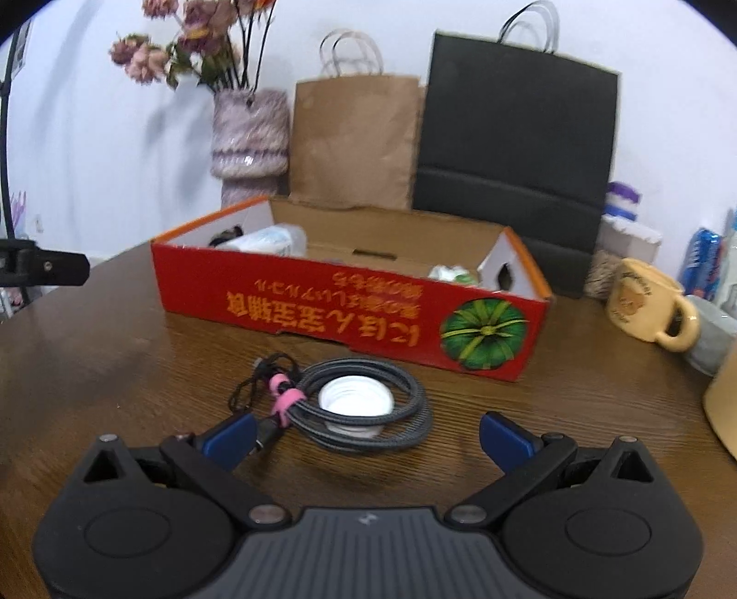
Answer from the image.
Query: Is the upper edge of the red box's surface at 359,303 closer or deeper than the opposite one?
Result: Closer.
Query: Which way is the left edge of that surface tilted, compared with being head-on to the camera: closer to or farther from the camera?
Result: Farther.
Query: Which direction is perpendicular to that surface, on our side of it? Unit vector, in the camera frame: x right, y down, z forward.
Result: x=-0.23, y=0.46, z=-0.86
